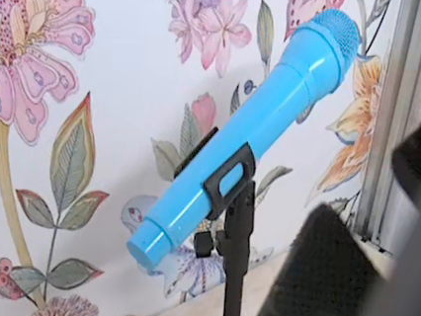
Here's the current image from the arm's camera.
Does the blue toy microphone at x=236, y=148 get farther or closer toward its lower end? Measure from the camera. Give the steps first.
Ends: lower x=136, y=260; upper x=351, y=19
Axis, upper to lower (right, down, forward): [-0.65, 0.62, -0.45]
Result: closer
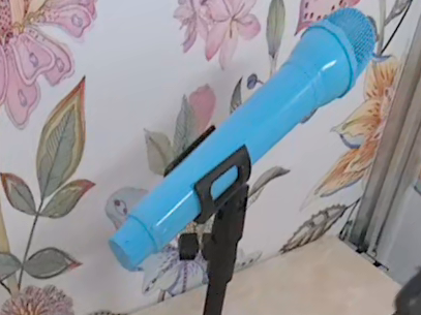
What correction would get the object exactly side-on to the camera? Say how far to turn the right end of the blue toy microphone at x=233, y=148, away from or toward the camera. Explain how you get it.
Ends: right x=370, y=20; left x=116, y=257
Axis, left to right (right, down, forward): [0.70, -0.55, 0.45]
Result: turn it 30° toward the camera
